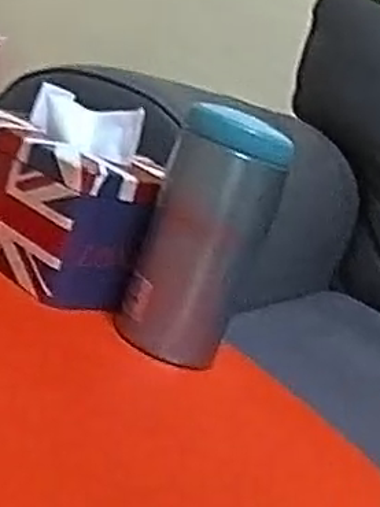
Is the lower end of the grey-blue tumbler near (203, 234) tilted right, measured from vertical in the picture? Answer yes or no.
no
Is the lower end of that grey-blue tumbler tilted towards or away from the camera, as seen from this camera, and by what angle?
12 degrees away from the camera
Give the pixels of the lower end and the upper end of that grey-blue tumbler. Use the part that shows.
(156, 357) and (247, 112)
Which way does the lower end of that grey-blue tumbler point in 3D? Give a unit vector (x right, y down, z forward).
x=-0.36, y=0.91, z=0.22
